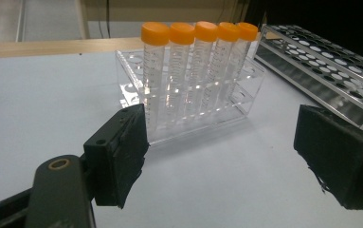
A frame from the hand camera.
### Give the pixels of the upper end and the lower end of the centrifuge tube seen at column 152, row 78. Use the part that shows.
column 155, row 22 and column 150, row 130

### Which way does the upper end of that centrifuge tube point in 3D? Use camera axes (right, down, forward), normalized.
[0.12, -0.77, -0.63]

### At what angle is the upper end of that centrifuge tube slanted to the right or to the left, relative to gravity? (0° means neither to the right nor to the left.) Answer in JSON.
{"direction": "none", "degrees": 0}

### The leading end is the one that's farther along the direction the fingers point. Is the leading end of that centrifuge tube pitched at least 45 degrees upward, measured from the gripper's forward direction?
No.

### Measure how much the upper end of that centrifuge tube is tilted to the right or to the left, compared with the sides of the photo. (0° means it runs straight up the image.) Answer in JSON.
{"direction": "right", "degrees": 3}

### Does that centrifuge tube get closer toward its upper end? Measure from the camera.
Yes.

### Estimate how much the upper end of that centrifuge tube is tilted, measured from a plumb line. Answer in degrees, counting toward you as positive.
-2

